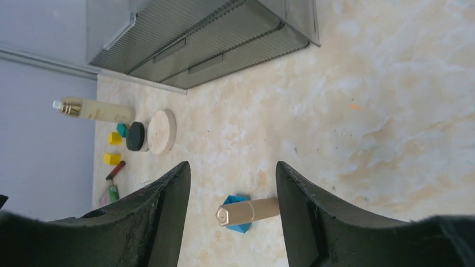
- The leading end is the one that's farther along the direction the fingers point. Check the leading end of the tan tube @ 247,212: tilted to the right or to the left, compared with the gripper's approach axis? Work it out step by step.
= Ends: right 279,206; left 216,217
Axis, left to right (right, down, forward): x=0.75, y=0.08, z=0.66
Fingers: x=0.00, y=-0.76, z=0.64
Result: right
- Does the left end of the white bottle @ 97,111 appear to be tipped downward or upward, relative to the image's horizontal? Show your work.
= Ends: left 53,103; right 134,117
Result: up
